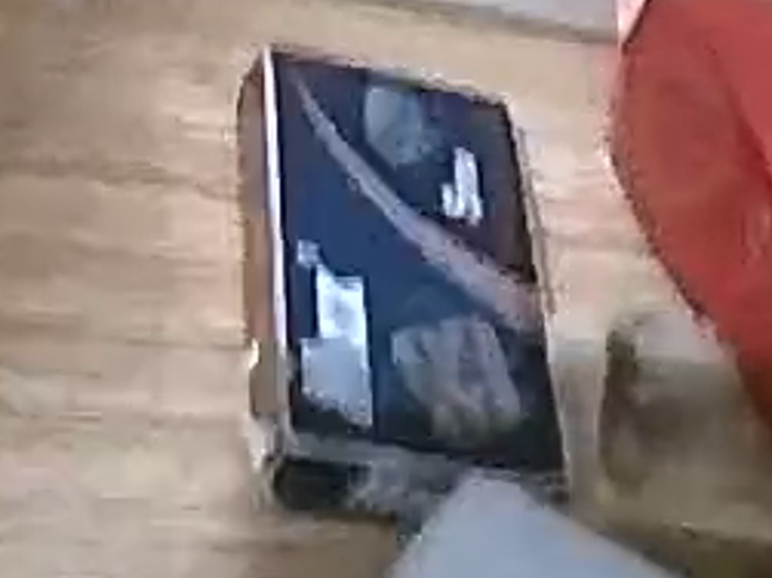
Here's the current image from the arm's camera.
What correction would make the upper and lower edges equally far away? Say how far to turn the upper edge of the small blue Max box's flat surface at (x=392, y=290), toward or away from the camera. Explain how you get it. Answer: Normal (right, down, forward): [0.38, -0.61, -0.70]
Result: Turn it 41 deg toward the camera
